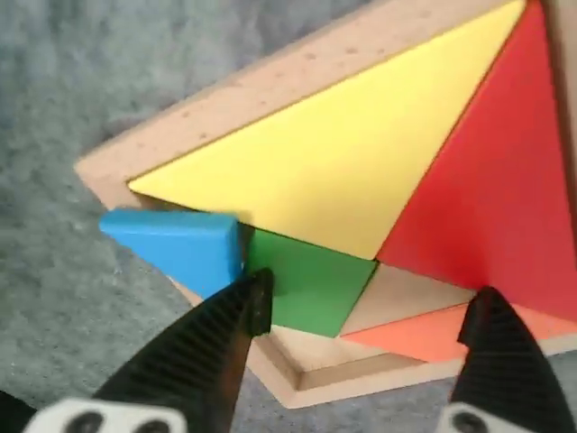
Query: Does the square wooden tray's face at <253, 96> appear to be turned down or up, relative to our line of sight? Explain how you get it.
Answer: Normal (right, down, forward): x=-0.06, y=0.62, z=-0.79
Result: down
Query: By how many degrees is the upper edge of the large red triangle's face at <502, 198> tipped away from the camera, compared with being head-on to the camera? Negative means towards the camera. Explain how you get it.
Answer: Normal (right, down, forward): x=-0.05, y=0.63, z=-0.77
Result: -39
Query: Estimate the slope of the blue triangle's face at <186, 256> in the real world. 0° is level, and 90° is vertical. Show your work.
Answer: Normal (right, down, forward): x=-0.09, y=0.76, z=-0.64
Up: x=-0.05, y=0.59, z=-0.80
Result: 13 degrees
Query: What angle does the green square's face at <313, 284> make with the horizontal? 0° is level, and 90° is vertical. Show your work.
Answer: Normal (right, down, forward): x=-0.08, y=0.62, z=-0.78
Up: x=-0.05, y=0.59, z=-0.80
Result: 3 degrees
